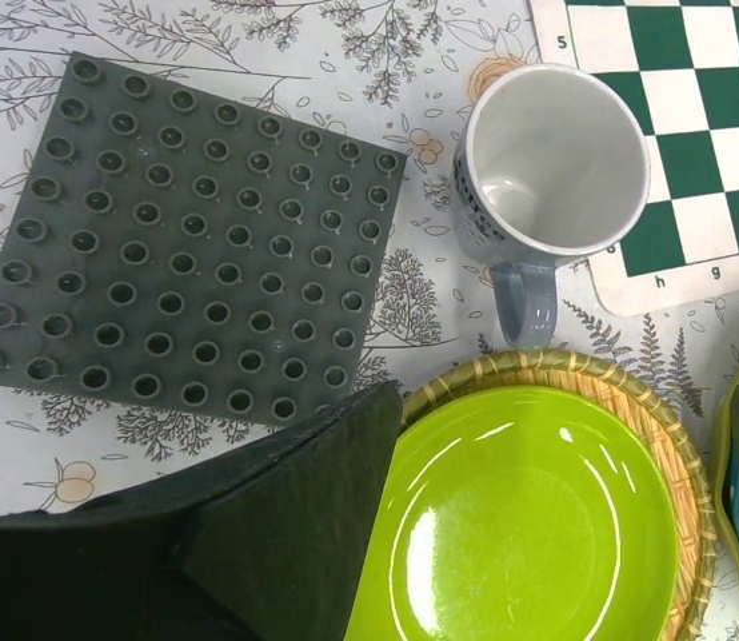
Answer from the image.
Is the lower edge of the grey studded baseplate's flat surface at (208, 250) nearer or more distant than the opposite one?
Nearer.

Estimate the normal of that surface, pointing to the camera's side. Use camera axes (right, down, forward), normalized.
(0.04, -0.12, -0.99)

